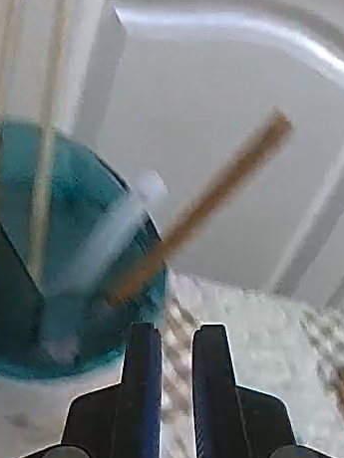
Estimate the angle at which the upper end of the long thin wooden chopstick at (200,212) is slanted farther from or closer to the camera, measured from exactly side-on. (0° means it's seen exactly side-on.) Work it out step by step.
Ends: upper (288,118); lower (110,305)
Axis, lower to upper (right, down, forward): x=0.68, y=-0.72, z=-0.16
Result: closer by 7°
